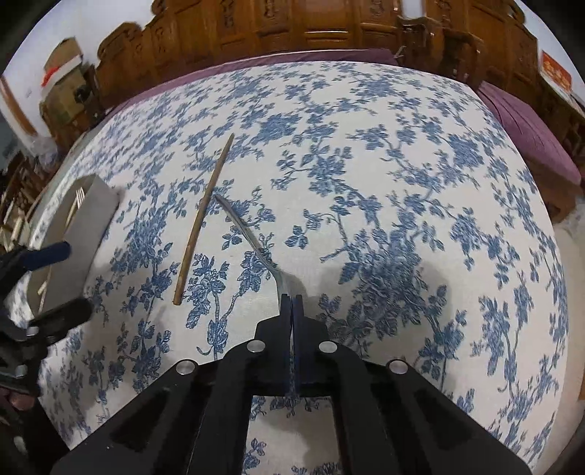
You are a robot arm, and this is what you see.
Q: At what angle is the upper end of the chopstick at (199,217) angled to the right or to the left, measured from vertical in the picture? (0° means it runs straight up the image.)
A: 18° right
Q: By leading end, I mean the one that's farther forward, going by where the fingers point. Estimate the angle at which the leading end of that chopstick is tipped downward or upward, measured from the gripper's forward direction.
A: 49° up
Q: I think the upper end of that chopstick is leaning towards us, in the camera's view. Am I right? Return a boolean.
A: false
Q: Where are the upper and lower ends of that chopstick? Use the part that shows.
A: (233,133) and (176,305)
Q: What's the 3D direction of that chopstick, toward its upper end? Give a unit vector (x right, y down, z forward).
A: x=0.09, y=-0.87, z=0.48
